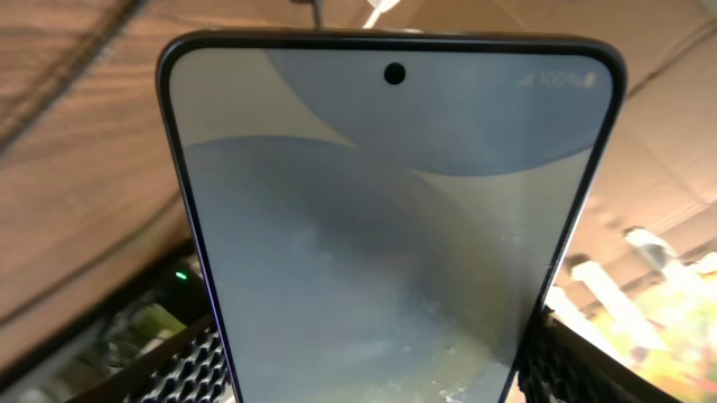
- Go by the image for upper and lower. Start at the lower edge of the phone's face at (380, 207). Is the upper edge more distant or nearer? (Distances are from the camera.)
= Nearer
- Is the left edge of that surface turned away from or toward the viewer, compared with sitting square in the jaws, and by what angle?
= 0°
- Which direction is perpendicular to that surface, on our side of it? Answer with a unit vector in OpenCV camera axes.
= [-0.01, 0.43, -0.90]
